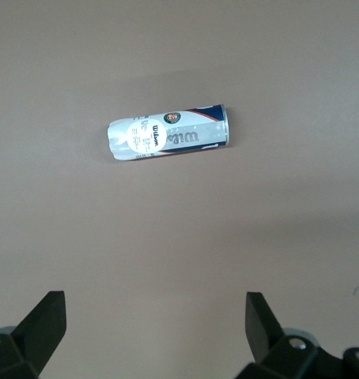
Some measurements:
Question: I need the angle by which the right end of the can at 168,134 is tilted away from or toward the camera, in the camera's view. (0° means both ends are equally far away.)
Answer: Toward by 3°

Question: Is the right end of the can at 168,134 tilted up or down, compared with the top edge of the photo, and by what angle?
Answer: Up by 11°

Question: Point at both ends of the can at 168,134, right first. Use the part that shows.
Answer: 228,122 and 109,146

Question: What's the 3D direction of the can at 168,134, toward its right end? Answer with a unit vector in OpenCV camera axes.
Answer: x=0.98, y=-0.18, z=-0.06

